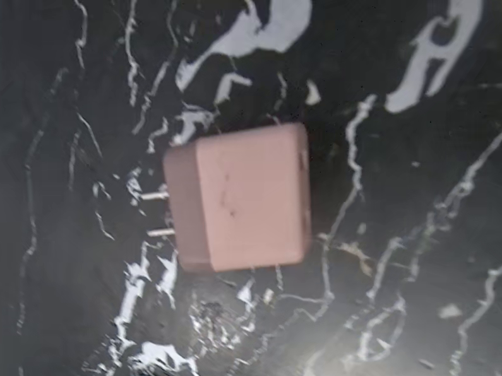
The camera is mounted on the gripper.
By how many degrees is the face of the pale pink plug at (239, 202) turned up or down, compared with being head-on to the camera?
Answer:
down by 7 degrees
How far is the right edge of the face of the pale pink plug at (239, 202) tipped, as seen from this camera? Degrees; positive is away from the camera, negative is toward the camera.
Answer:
-15
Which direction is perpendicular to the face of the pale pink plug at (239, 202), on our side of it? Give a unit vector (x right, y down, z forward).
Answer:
[-0.24, 0.09, -0.97]
